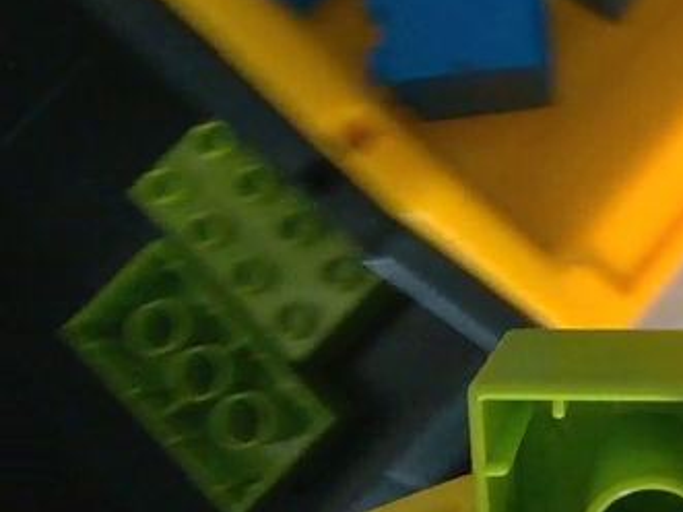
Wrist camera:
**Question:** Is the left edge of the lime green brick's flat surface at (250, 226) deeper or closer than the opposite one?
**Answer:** deeper

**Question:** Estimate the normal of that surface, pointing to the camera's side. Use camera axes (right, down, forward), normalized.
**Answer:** x=-0.38, y=-0.06, z=-0.92

